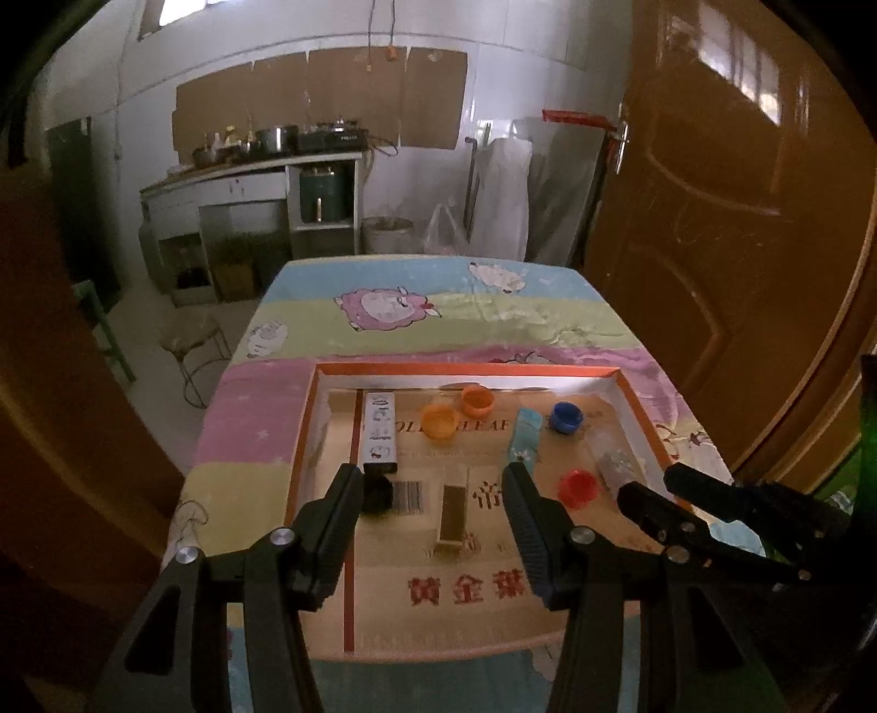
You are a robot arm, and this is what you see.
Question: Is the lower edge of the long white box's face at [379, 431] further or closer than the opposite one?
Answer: closer

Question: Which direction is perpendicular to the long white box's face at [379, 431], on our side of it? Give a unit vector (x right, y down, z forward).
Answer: [0.05, -0.82, -0.57]

